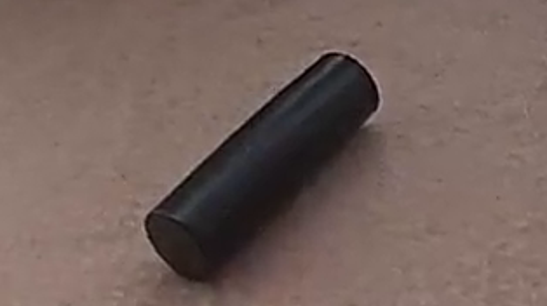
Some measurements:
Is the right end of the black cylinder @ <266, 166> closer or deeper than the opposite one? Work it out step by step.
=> Ends: right <369, 71>; left <167, 266>
Axis, left to right (right, down, forward): [0.63, -0.60, 0.48]
Result: Deeper.
